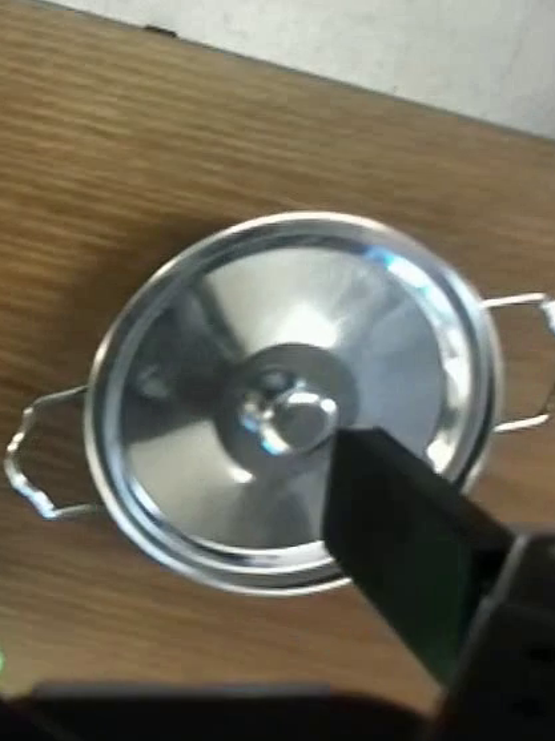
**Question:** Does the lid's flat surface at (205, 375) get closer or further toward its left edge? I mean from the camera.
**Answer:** Closer

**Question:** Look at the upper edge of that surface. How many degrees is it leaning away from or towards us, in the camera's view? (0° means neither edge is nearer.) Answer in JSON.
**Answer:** {"direction": "towards", "degrees": 14}

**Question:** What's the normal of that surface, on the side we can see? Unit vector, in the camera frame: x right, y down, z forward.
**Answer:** (0.35, 0.23, -0.91)

